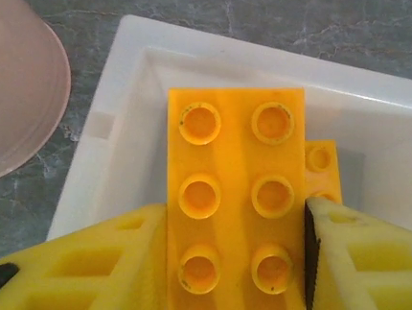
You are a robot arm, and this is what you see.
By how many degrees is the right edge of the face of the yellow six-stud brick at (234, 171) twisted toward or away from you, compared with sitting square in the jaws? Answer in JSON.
{"direction": "away", "degrees": 2}
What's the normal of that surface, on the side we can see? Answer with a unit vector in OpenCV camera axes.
[-0.07, 0.07, -1.00]
